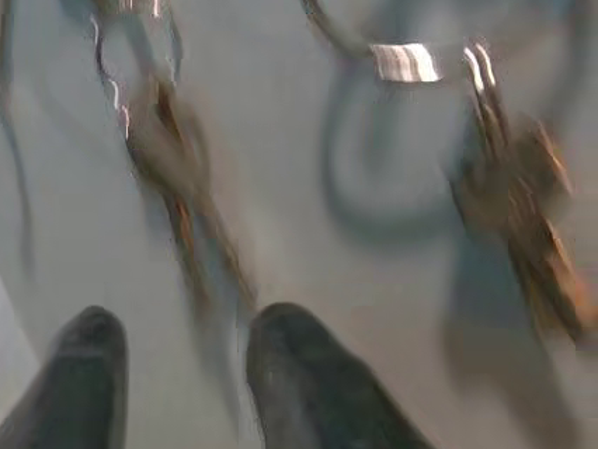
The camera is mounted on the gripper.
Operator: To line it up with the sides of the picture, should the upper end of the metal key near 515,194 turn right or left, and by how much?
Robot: Turn it 19 deg right.
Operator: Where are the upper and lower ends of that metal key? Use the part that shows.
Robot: 464,50 and 567,341
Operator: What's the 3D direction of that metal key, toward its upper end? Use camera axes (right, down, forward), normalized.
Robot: [-0.35, -0.94, -0.01]
